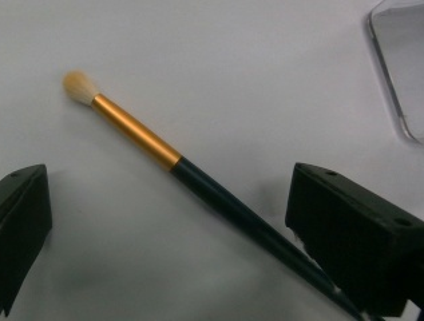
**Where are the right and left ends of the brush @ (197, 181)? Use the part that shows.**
(365, 314) and (65, 76)

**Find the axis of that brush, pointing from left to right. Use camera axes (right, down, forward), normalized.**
x=0.77, y=0.62, z=0.17

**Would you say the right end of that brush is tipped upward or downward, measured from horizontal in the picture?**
Downward

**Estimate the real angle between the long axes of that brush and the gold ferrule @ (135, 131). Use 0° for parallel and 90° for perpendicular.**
2 degrees

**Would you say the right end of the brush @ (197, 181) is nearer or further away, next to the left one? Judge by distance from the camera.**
Further away

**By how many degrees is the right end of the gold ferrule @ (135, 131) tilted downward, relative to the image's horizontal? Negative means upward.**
38

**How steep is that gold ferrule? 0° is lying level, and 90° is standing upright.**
0 degrees

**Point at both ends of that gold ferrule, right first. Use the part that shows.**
(176, 163) and (94, 98)

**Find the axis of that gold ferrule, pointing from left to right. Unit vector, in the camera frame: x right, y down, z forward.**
x=0.77, y=0.62, z=0.14

